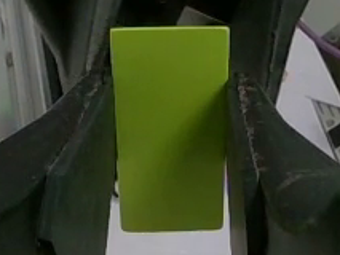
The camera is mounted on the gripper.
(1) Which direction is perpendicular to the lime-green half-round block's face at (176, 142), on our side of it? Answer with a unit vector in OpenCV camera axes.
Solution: (0.02, 0.45, -0.89)
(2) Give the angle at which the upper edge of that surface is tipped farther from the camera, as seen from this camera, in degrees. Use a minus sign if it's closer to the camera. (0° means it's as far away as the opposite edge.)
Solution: -28
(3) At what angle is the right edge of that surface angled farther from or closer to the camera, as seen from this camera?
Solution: farther by 2°
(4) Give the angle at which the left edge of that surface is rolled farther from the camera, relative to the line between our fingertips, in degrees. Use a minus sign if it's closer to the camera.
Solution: -4
